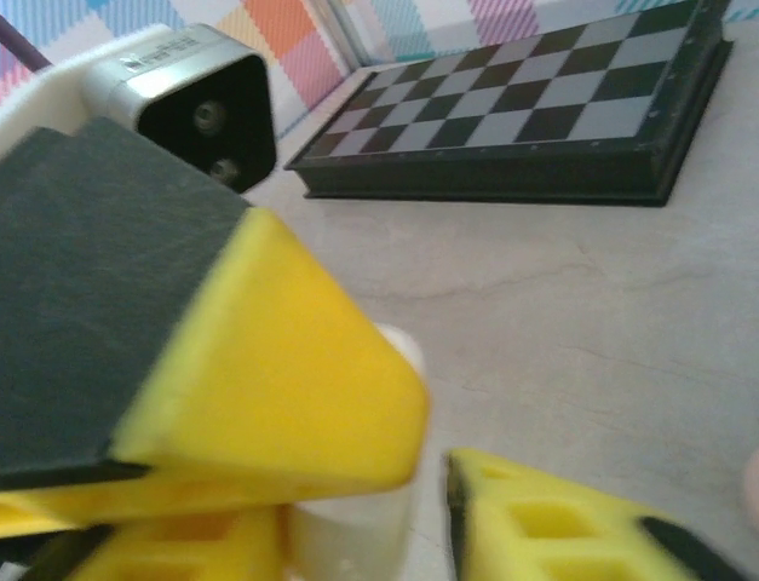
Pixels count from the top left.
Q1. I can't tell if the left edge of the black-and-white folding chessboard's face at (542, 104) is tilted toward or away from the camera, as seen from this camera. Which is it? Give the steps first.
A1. Normal (right, down, forward): x=-0.45, y=-0.63, z=-0.63
Result: away

